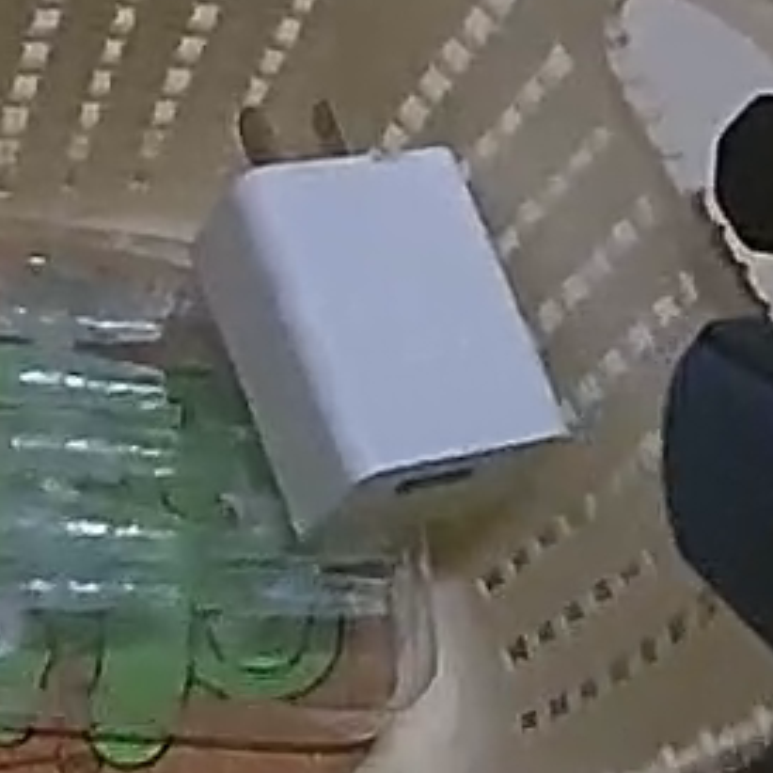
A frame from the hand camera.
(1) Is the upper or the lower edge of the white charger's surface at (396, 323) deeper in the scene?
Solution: upper
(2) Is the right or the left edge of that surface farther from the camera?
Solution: right
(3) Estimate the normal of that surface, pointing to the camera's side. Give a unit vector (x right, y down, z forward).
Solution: [0.39, -0.43, -0.82]
